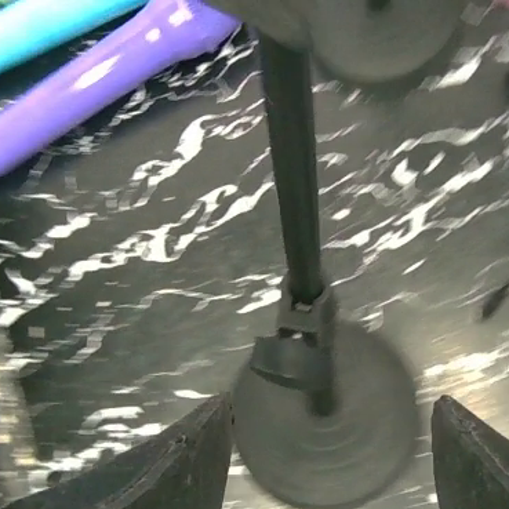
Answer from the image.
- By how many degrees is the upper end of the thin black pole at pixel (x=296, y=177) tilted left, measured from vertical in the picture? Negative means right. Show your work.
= Ends: upper (x=283, y=35); lower (x=308, y=304)
Result: 5
